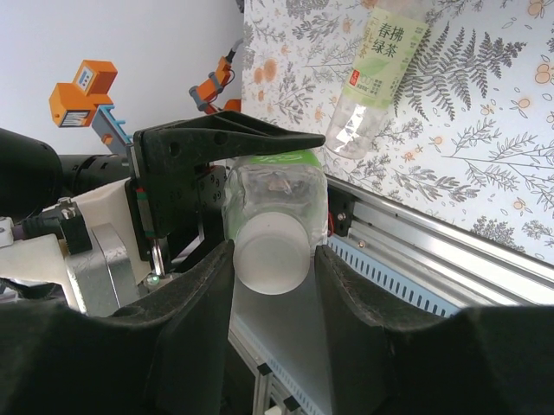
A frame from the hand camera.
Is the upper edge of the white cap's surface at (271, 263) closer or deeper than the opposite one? closer
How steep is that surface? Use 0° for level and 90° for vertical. 56 deg
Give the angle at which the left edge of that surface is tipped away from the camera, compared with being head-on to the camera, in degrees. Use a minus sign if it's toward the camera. 0
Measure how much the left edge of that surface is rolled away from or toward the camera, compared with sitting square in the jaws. 2 deg toward the camera
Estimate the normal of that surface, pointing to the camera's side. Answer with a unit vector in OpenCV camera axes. [0.02, 0.23, -0.97]
